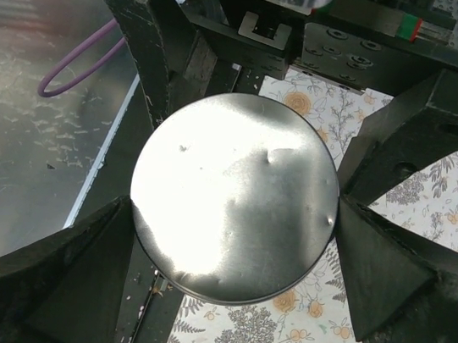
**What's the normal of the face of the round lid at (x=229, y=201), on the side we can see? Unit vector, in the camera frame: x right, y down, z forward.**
x=-0.04, y=-0.24, z=-0.97

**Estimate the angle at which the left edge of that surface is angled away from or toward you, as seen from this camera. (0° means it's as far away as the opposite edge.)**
2 degrees away

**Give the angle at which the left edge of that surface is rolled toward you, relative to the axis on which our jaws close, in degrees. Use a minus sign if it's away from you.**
0

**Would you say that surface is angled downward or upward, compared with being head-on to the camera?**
up

